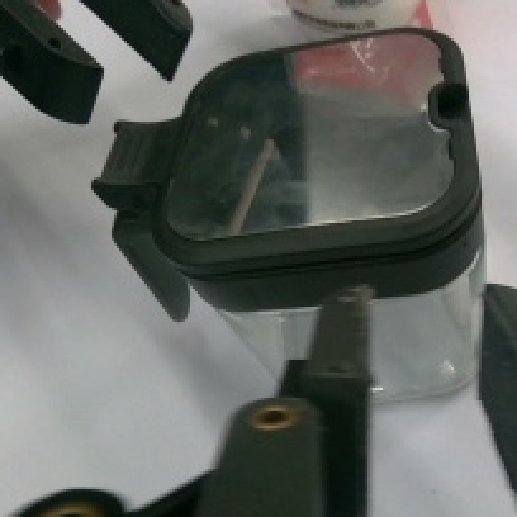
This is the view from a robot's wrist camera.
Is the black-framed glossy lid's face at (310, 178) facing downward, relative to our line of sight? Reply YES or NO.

NO

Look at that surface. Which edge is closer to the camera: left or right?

right

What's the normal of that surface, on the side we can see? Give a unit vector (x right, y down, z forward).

x=-0.37, y=-0.52, z=-0.77

